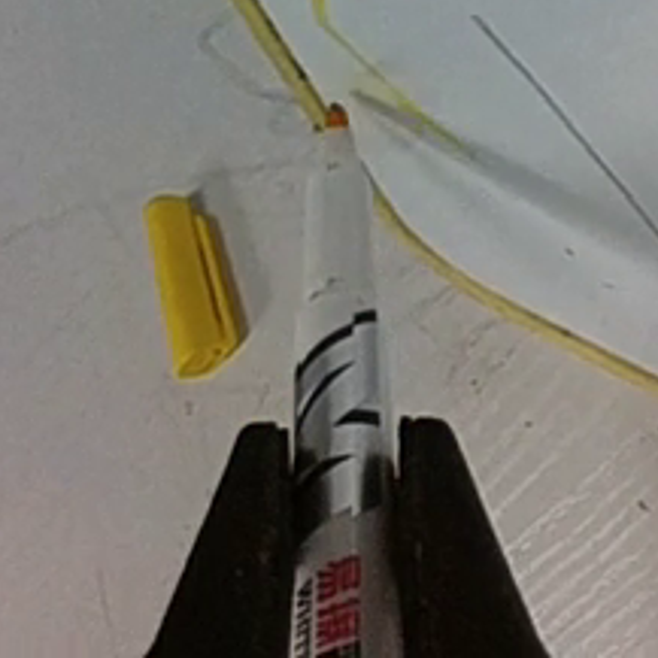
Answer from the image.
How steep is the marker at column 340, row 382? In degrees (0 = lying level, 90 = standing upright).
24 deg
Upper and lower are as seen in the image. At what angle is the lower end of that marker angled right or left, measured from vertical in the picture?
1 deg right
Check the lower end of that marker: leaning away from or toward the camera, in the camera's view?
toward
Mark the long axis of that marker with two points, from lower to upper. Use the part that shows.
column 344, row 657 and column 338, row 107
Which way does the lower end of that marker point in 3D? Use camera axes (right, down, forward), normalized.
x=0.00, y=0.74, z=-0.68
